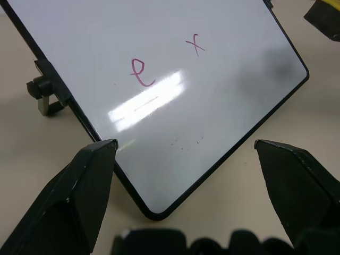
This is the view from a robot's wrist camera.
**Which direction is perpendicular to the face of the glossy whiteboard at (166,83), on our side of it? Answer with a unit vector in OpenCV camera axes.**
(0.43, -0.22, -0.88)

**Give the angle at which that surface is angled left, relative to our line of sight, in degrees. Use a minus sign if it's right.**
-27

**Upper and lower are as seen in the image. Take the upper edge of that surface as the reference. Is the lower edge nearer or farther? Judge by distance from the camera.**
nearer

